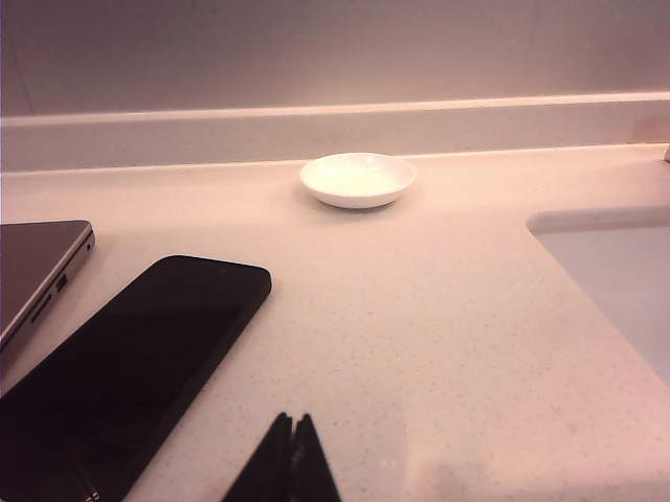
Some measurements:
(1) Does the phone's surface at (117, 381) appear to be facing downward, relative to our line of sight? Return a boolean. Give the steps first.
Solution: Normal (right, down, forward): x=0.00, y=-0.86, z=-0.51
Result: false
